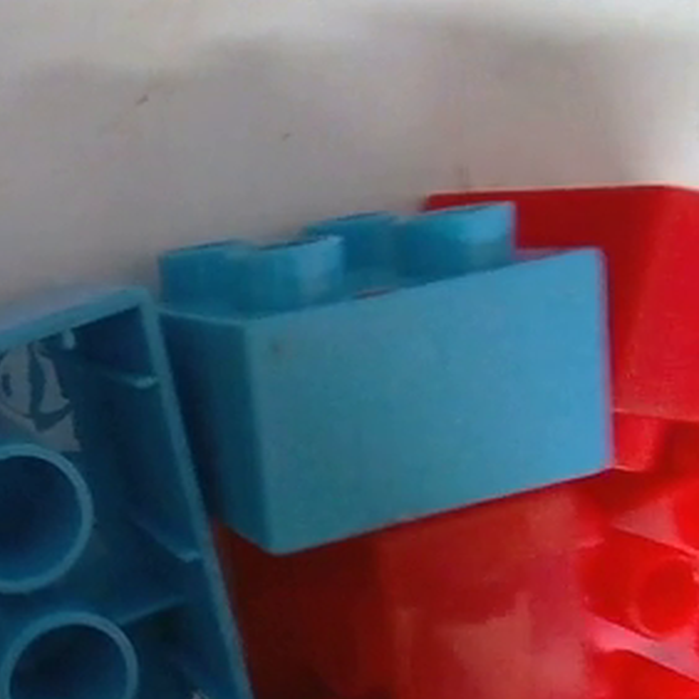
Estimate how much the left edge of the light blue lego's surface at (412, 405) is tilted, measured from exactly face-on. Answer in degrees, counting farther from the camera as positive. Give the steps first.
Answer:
Normal (right, down, forward): [0.52, 0.07, -0.85]
Result: -35
